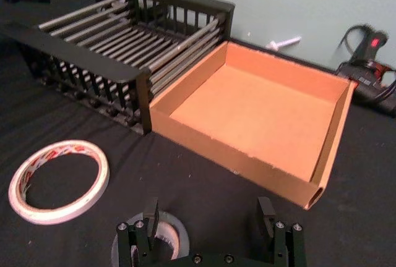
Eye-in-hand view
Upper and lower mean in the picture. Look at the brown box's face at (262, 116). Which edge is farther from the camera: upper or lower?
upper
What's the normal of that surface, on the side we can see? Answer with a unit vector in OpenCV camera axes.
[0.03, -0.69, -0.72]
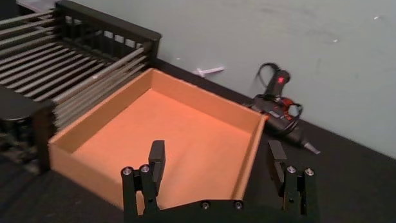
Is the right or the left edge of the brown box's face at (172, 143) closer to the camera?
left
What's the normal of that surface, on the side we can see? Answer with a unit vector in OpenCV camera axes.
[0.20, -0.76, -0.61]
